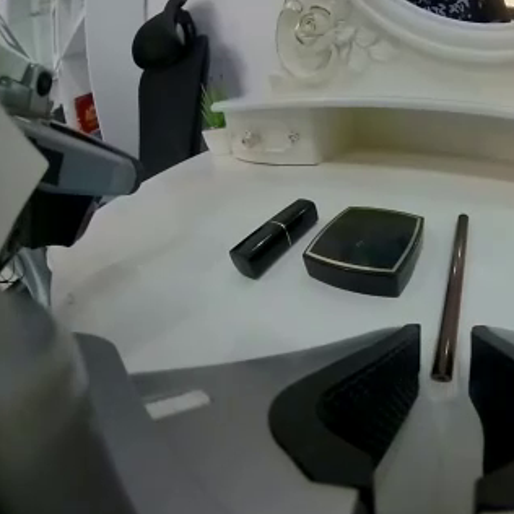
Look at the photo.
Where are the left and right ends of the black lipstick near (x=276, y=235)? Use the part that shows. (x=237, y=269) and (x=315, y=204)
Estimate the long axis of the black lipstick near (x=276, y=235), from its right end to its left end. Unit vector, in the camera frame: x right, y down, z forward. x=-0.69, y=0.61, z=-0.38
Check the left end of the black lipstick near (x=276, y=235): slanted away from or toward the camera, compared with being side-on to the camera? toward the camera
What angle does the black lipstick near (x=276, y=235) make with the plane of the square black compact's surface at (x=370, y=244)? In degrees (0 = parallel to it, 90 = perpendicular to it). 0 deg
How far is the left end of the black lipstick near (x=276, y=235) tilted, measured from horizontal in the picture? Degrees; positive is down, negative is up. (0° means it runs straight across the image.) 40
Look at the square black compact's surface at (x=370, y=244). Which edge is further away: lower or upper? the upper edge
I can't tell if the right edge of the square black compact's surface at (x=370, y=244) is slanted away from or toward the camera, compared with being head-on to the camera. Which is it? toward the camera
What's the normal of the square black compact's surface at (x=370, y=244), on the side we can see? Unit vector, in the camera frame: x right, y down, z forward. x=-0.36, y=-0.74, z=-0.56
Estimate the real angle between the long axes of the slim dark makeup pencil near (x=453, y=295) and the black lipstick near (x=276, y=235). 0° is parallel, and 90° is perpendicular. 6 deg
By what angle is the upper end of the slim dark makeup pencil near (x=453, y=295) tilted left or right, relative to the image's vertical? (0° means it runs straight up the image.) right by 8 deg
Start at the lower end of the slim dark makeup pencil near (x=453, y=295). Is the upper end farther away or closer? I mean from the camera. farther away
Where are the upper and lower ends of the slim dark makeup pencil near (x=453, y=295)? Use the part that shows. (x=464, y=215) and (x=441, y=381)
